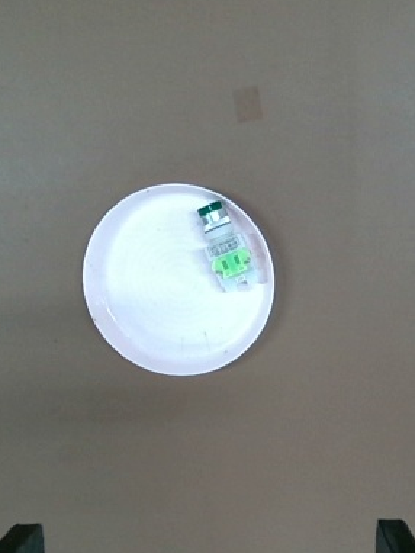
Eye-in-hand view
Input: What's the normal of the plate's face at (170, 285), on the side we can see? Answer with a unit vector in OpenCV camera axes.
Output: [-0.14, 0.12, -0.98]
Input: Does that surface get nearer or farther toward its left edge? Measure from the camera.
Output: Farther.
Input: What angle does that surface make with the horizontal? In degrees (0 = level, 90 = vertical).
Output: 0 degrees.
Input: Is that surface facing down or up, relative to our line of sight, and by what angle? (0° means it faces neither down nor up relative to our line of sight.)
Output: Down by 8 degrees.
